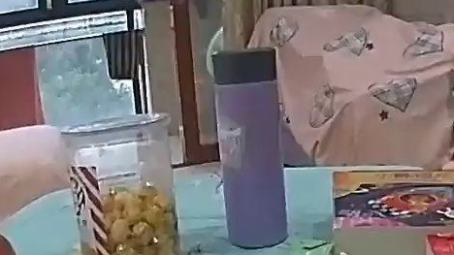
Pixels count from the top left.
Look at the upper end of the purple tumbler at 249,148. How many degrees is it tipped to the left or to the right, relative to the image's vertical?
5° left
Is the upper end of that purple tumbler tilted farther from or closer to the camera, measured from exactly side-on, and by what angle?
12° closer
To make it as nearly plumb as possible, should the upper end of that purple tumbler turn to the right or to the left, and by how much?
0°
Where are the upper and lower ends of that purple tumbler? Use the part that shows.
241,49 and 258,247
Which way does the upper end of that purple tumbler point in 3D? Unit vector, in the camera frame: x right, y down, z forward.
x=-0.09, y=-0.98, z=-0.17
